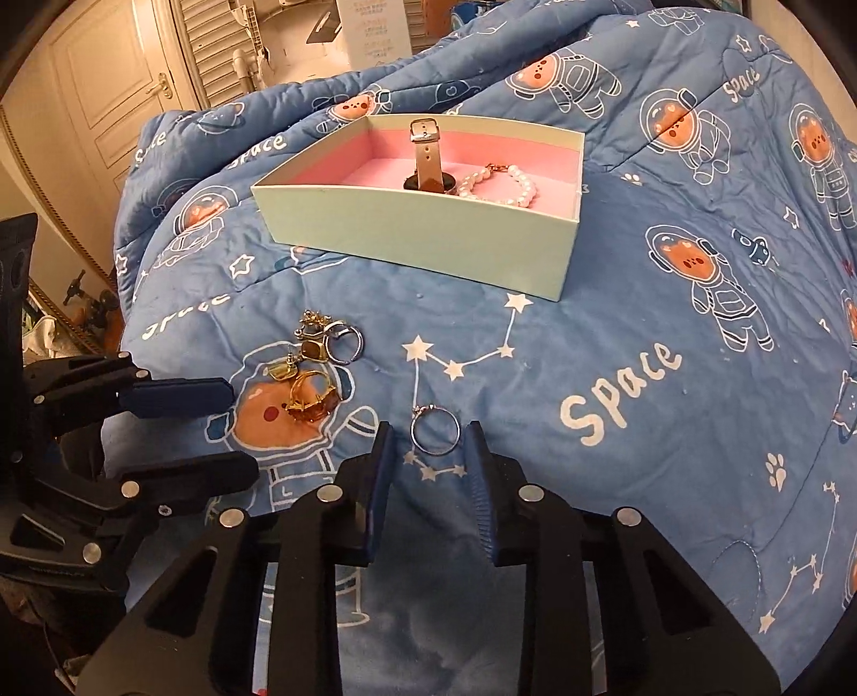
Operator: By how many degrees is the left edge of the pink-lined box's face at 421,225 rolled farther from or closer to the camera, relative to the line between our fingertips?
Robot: 24° farther from the camera
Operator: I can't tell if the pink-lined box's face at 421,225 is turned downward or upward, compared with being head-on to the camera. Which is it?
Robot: downward
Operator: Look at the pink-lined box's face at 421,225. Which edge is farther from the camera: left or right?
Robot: the left edge
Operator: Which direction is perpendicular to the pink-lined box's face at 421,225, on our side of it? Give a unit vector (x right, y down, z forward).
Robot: [-0.40, 0.76, -0.52]
